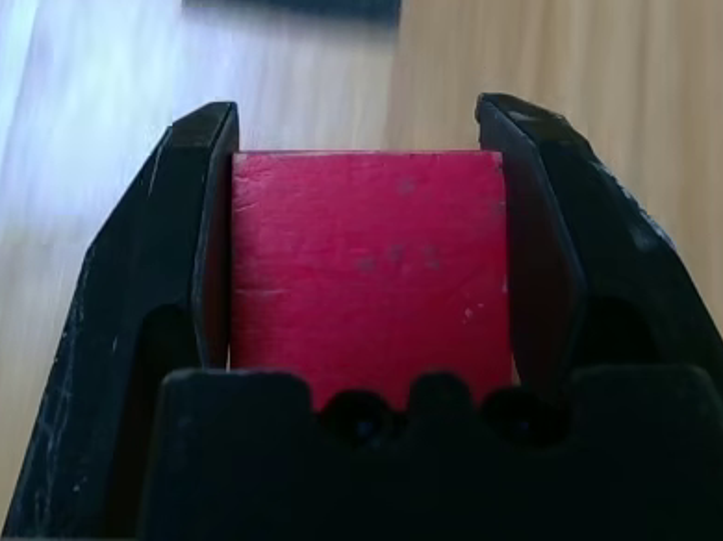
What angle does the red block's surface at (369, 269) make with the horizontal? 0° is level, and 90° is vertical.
1°
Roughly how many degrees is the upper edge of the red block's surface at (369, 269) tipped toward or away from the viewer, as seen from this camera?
0°
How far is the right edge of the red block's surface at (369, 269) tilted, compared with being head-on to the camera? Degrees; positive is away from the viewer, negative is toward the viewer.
8
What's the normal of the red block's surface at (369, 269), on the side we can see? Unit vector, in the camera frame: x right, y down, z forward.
(0.12, 0.00, -0.99)
